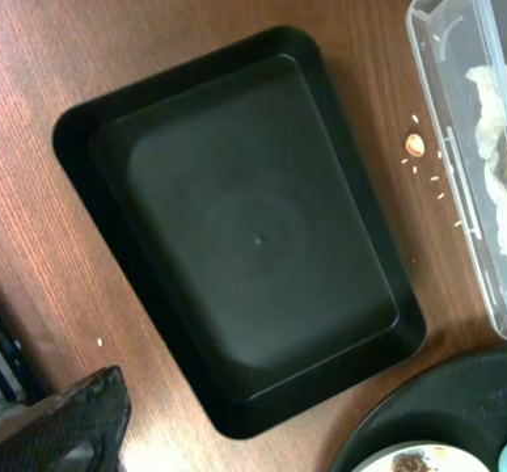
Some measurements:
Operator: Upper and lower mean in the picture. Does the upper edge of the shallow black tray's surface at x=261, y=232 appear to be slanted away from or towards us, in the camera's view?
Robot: Towards
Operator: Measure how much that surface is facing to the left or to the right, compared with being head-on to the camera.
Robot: 3 deg right
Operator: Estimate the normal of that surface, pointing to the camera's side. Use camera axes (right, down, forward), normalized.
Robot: x=0.03, y=0.17, z=-0.98
